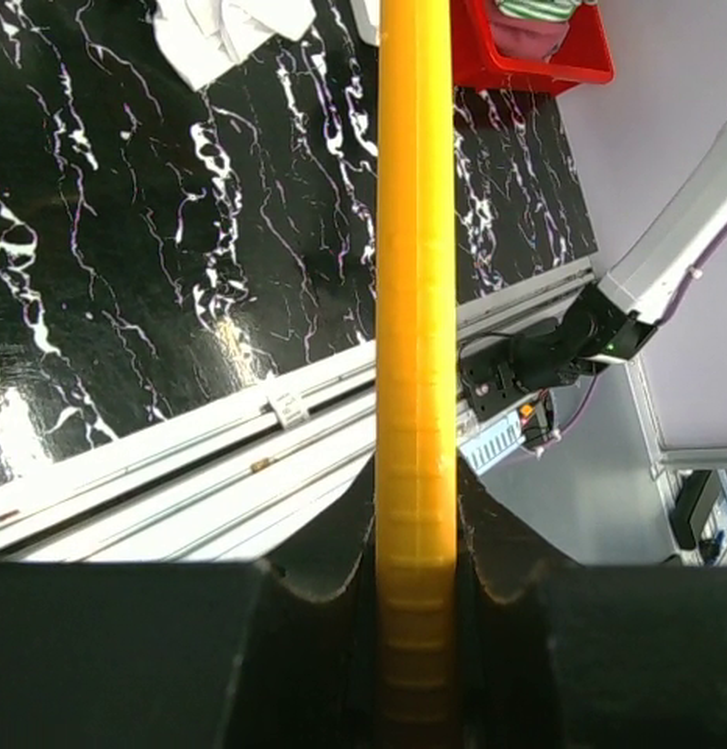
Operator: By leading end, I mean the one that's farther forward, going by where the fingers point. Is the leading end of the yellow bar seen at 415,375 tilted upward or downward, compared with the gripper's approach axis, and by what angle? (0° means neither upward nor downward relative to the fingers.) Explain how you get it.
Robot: Ends: upper 414,0; lower 417,746
Axis, lower to upper (right, down, forward): [0.00, -1.00, 0.07]
Fingers: [0.08, -0.76, 0.65]
Result: 37° up
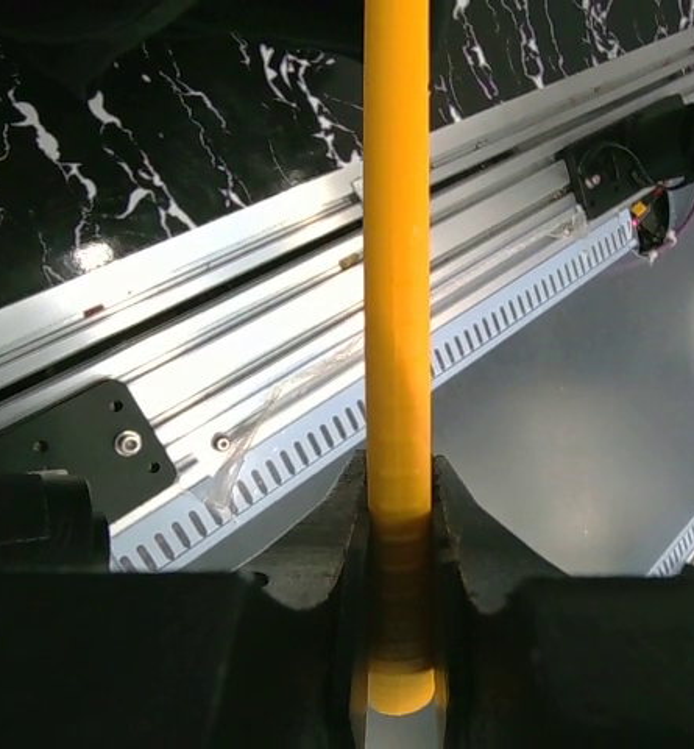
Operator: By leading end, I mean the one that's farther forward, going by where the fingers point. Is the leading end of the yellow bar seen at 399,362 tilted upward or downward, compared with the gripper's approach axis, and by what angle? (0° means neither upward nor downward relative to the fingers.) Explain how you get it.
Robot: Ends: upper 392,0; lower 406,713
Axis, lower to upper (right, down, forward): [-0.03, -0.99, -0.12]
Fingers: [0.08, -0.76, 0.65]
Result: 48° up
